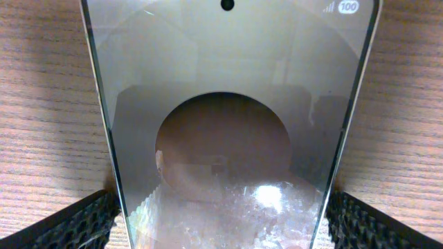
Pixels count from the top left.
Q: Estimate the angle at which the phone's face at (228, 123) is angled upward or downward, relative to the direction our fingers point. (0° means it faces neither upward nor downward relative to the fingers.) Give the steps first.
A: Normal (right, down, forward): x=-0.02, y=0.40, z=-0.92
Fingers: x=0.01, y=-0.44, z=0.90
Result: 3 deg up.
